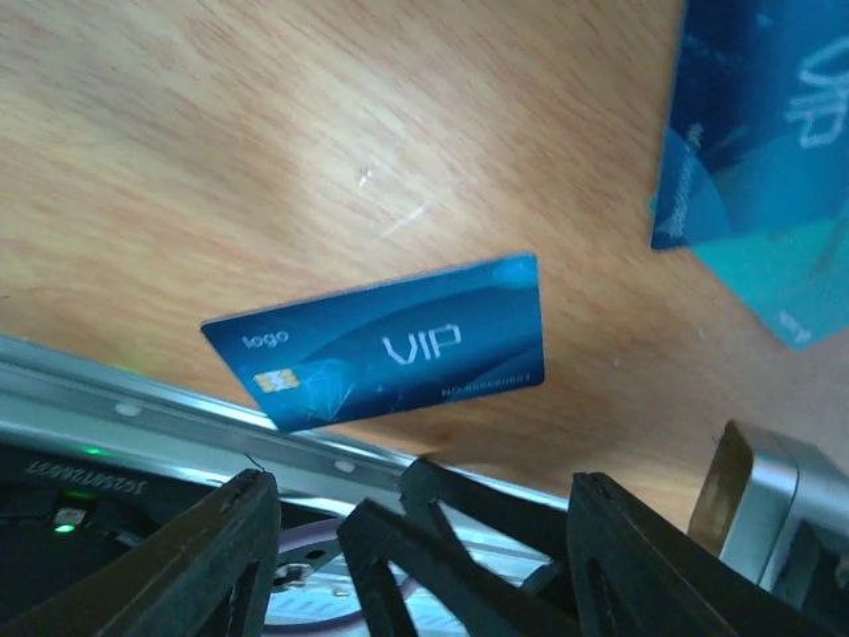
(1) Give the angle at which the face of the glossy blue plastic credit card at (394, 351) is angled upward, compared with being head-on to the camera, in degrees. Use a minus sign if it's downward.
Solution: -49
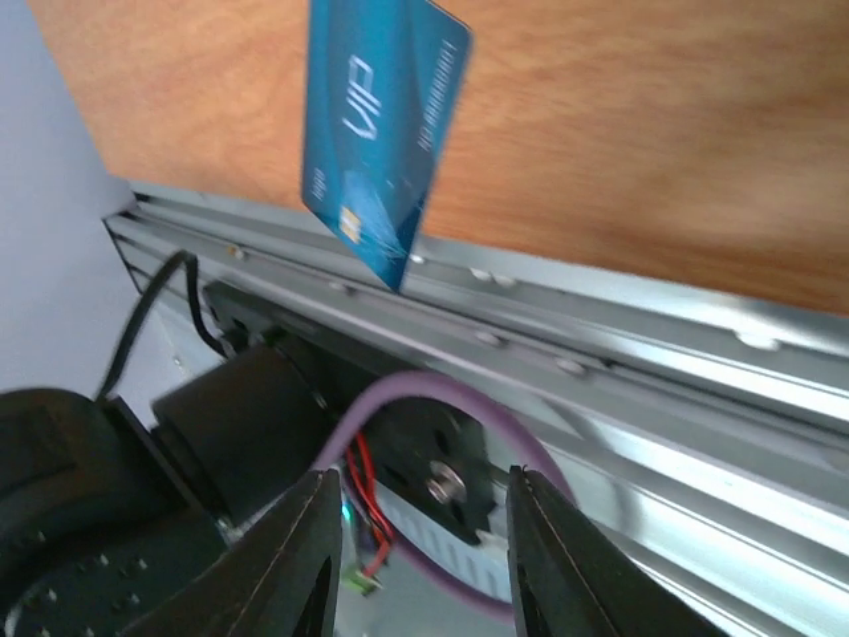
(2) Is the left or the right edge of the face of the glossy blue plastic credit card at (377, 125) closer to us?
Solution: Right.
